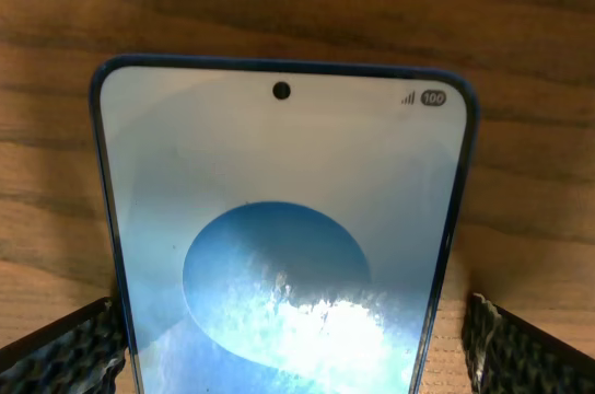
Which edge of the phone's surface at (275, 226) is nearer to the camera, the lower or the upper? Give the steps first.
Normal (right, down, forward): (-0.02, 0.35, -0.94)
Result: The upper edge.
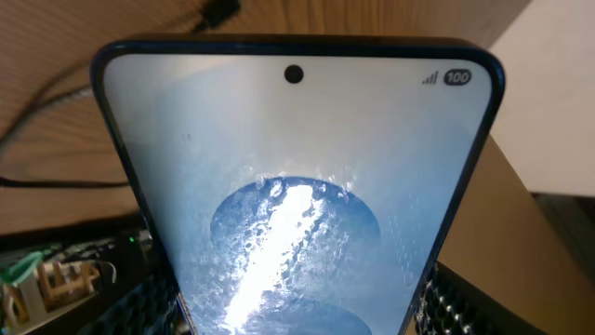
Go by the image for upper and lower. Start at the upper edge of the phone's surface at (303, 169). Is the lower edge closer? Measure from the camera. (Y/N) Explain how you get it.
Normal (right, down, forward): (-0.05, 0.52, -0.85)
Result: N
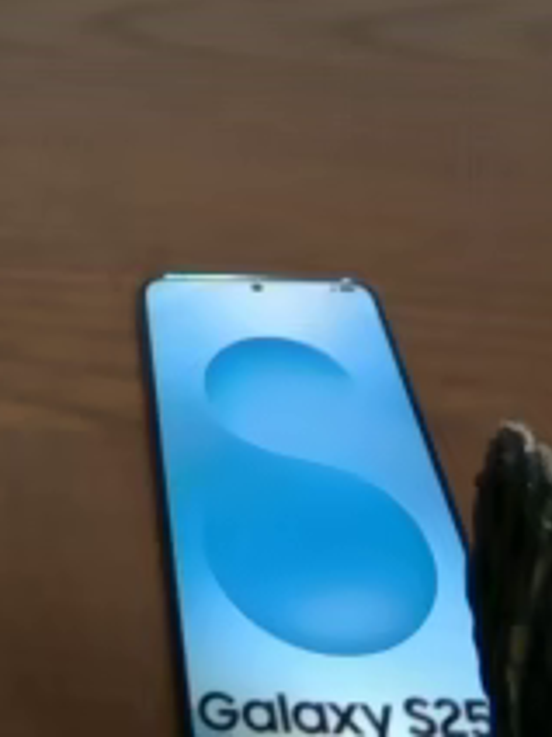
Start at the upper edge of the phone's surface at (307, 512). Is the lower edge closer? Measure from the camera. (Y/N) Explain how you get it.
Normal (right, down, forward): (0.15, -0.71, -0.69)
Result: Y
